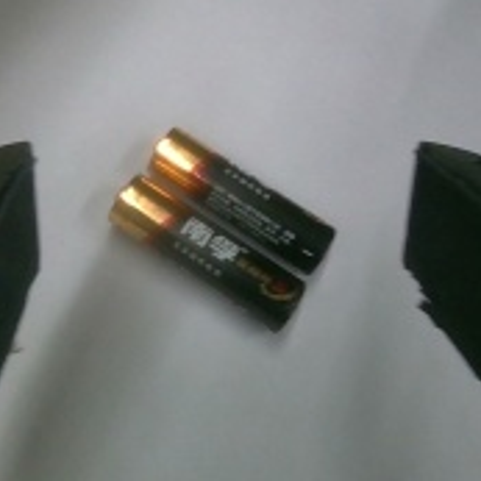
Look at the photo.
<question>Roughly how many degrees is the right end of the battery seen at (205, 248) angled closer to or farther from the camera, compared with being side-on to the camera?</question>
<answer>0°</answer>
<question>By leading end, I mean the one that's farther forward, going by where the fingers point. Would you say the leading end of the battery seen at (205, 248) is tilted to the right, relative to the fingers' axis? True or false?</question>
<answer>false</answer>
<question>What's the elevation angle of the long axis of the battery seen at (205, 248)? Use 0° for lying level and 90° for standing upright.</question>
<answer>1°</answer>
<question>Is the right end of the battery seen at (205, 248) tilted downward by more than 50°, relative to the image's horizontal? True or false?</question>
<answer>false</answer>
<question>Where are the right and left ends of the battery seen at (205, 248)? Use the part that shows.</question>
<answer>(293, 308) and (121, 190)</answer>
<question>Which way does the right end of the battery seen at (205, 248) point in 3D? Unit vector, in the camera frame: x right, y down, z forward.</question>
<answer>(0.83, 0.56, 0.03)</answer>
